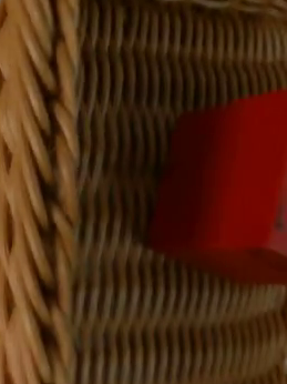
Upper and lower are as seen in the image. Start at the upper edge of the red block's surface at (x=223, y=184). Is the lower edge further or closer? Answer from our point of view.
closer
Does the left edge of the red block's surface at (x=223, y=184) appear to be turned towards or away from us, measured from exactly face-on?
away
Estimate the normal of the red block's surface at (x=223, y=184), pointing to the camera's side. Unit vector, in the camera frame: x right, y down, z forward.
[-0.76, -0.27, -0.59]
